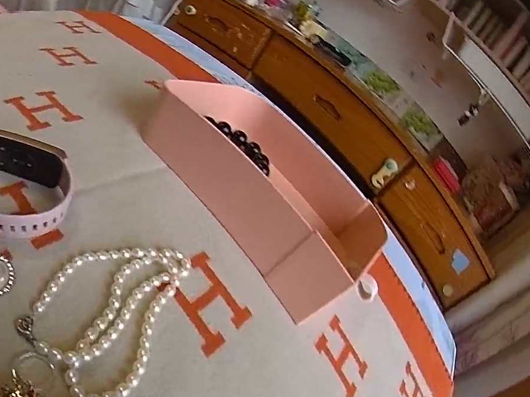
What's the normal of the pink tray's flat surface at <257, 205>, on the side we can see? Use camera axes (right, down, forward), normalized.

(-0.49, 0.16, -0.85)

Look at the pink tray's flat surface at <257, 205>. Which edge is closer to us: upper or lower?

upper

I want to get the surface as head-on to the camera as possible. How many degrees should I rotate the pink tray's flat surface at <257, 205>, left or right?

turn it 31° right

